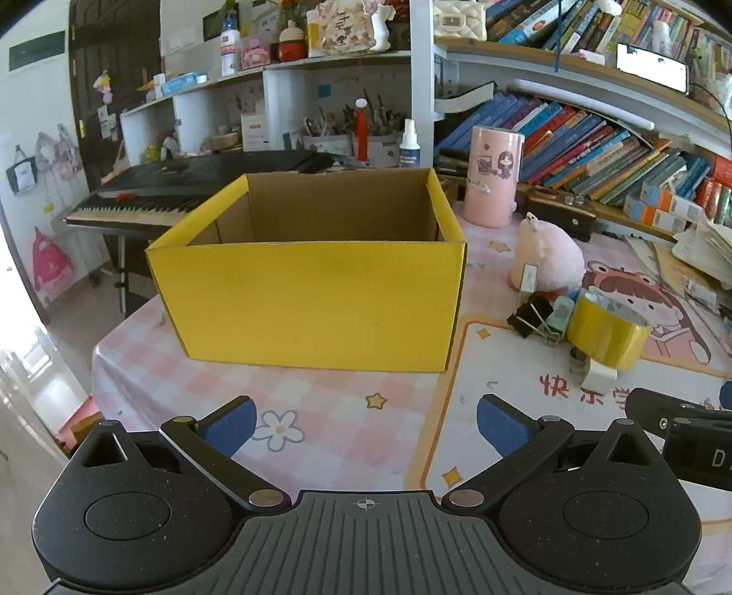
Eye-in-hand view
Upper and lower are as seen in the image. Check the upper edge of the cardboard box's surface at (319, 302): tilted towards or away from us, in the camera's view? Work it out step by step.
Normal (right, down, forward): [-0.06, 0.57, -0.82]
Result: towards us

